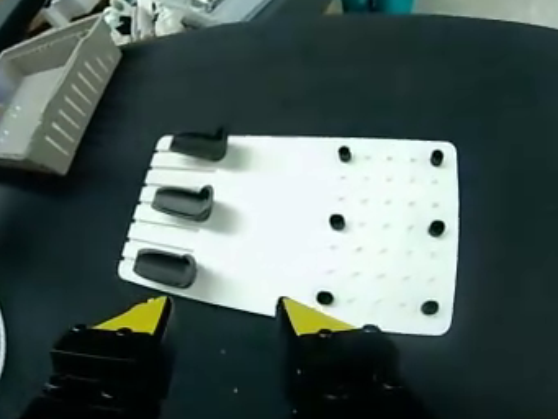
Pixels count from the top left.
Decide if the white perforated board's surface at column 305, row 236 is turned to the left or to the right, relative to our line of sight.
left
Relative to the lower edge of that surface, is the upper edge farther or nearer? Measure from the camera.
farther
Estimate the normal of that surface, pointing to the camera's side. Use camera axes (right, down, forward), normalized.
(-0.25, -0.33, -0.91)
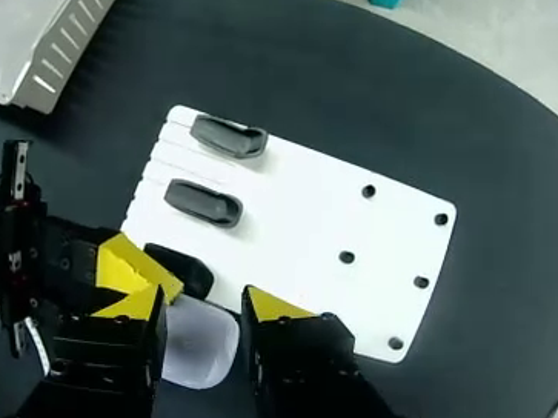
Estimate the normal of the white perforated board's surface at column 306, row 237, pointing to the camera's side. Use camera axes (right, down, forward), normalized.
(0.03, -0.08, -1.00)
